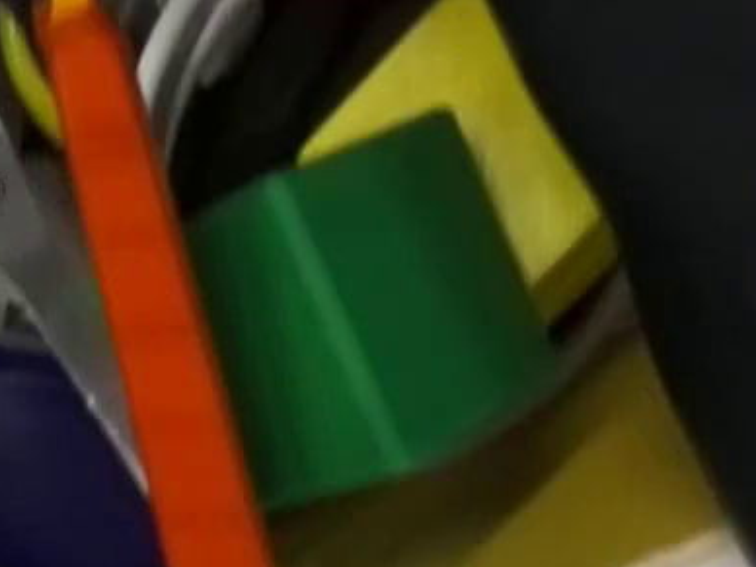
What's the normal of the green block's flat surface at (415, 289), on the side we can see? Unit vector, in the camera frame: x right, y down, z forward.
(0.71, -0.31, -0.63)
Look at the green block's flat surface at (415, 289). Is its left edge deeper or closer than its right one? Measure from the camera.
closer
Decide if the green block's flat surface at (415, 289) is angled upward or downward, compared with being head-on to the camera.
up
